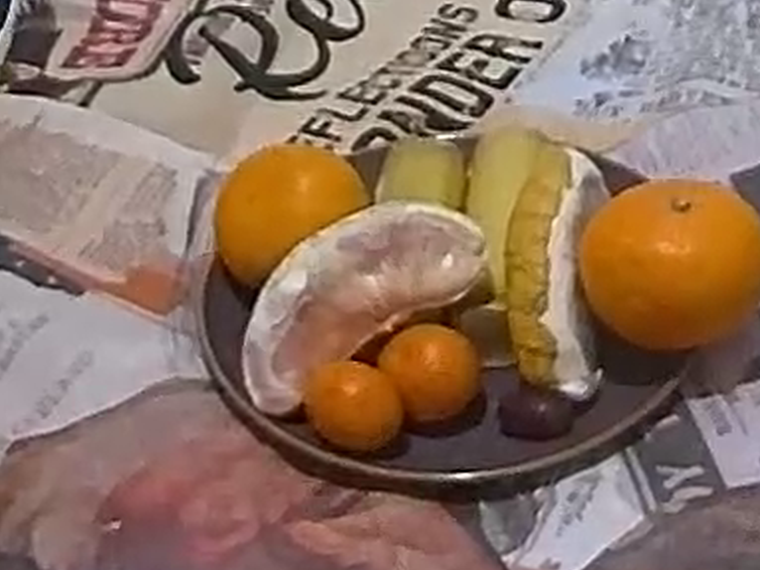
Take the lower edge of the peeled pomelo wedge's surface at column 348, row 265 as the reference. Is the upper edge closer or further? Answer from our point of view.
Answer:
further
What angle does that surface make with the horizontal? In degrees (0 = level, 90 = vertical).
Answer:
33°
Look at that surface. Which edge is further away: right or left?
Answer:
the left edge
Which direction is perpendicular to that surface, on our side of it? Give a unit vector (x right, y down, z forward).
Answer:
x=-0.12, y=-0.22, z=-0.97
